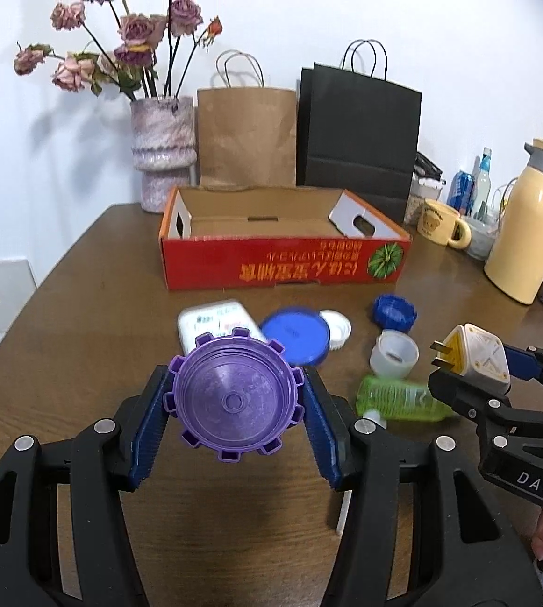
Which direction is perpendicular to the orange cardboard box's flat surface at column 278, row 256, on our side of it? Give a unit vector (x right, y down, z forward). [0.22, 0.66, -0.72]
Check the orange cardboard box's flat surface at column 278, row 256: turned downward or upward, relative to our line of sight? Down
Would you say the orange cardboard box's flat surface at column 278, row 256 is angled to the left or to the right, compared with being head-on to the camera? Right
